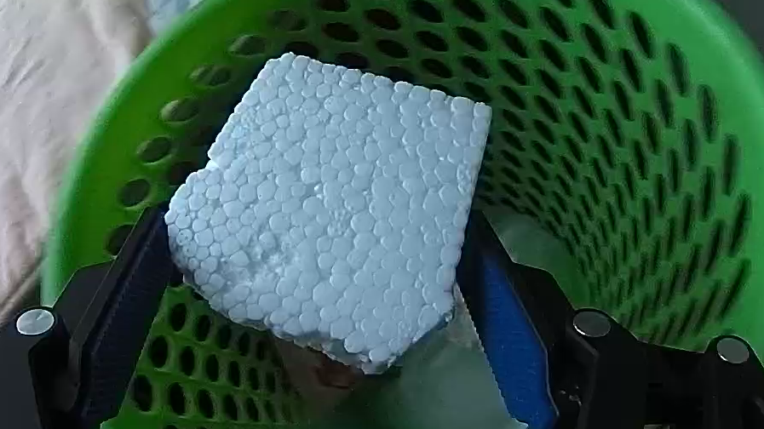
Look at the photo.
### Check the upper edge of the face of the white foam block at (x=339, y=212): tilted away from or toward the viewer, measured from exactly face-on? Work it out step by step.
Normal (right, down, forward): [0.01, -0.34, -0.94]
Result: away

